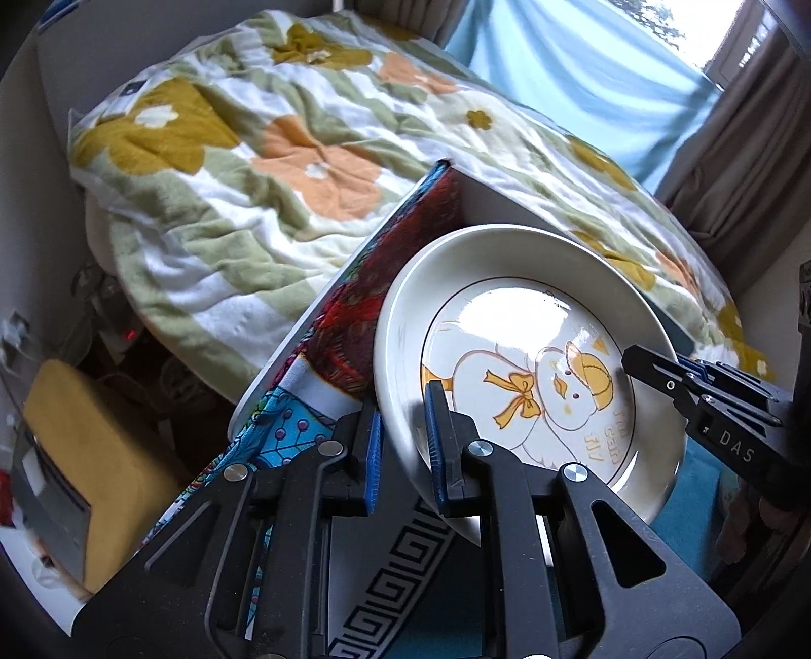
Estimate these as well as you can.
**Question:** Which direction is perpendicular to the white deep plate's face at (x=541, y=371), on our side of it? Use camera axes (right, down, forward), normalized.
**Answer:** x=0.16, y=-0.48, z=-0.86

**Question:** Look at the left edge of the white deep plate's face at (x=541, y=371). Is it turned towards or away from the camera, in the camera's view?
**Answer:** Towards.

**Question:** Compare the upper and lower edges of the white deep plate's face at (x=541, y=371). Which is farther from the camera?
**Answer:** The upper edge.

